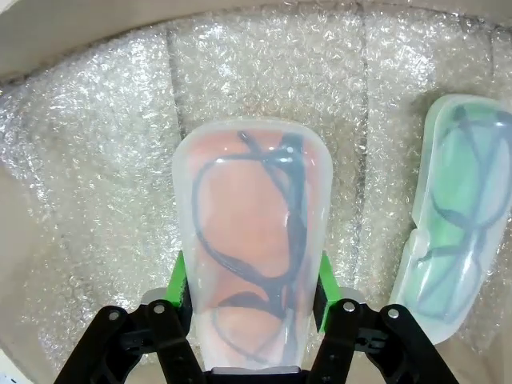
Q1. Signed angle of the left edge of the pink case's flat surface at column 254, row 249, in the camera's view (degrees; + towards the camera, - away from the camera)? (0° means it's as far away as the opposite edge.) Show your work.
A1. Normal (right, down, forward): (-0.04, 0.27, -0.96)
Result: -3

